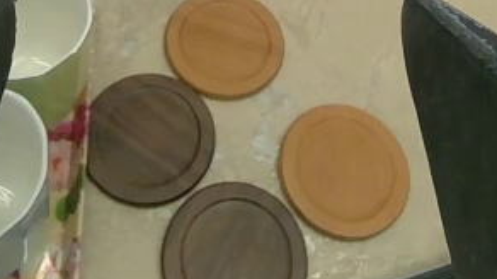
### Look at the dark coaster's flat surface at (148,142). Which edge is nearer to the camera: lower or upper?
Lower.

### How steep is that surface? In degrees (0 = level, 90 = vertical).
1°.

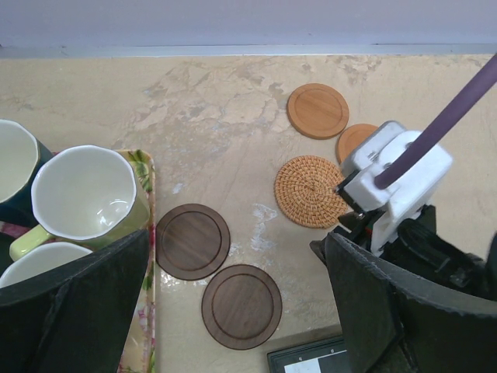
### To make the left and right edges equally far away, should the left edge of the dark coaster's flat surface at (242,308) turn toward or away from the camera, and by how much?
Turn it away from the camera by 3°.

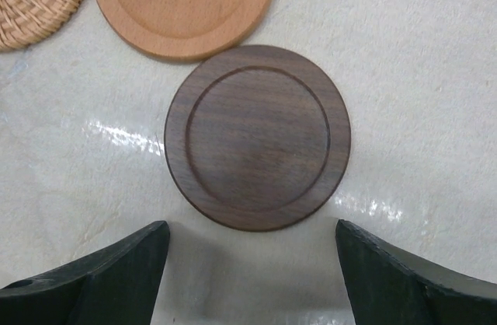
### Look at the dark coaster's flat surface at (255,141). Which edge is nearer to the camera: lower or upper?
Lower.

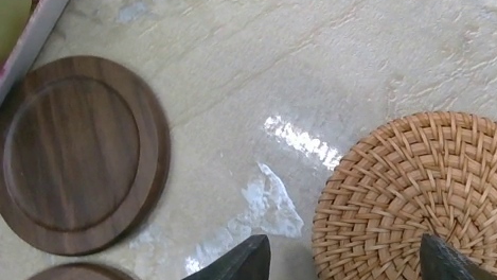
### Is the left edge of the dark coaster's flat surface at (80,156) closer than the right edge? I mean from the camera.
No.

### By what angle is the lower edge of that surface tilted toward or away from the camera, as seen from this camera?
Toward by 10°.

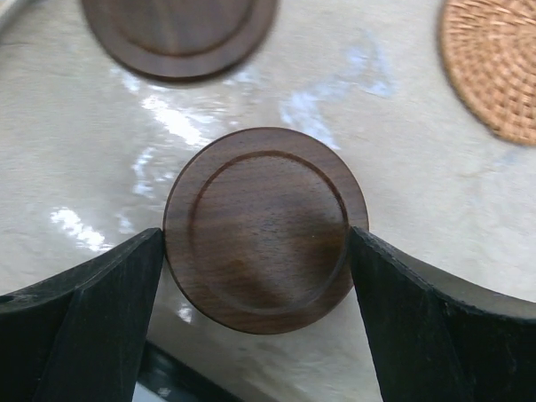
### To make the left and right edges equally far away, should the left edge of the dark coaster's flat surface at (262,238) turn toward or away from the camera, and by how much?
Turn it away from the camera by 4°.

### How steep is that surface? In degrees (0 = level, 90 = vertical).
2°.

